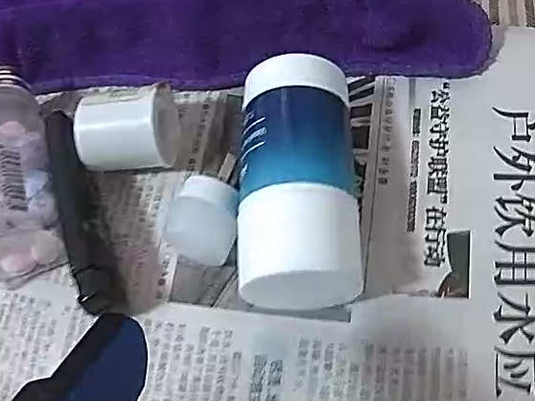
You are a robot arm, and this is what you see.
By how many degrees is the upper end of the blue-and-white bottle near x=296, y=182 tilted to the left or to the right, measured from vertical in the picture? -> 3 degrees to the left.
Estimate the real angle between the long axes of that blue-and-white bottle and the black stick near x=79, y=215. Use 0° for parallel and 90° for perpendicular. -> 23 degrees.
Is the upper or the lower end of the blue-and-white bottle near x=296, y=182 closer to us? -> The lower end.
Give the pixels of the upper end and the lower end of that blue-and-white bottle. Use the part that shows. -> x=292, y=53 and x=304, y=312
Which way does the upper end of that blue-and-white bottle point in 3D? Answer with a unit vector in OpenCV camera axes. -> (-0.02, -0.91, 0.42)
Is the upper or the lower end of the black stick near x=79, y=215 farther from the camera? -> The upper end.
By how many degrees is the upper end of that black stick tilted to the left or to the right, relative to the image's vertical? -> 15 degrees to the left.
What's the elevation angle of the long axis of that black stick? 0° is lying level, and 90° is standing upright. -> 1 degree.
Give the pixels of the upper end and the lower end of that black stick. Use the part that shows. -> x=54, y=110 and x=110, y=317
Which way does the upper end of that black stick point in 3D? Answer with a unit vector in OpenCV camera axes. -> (-0.39, -0.79, 0.47)
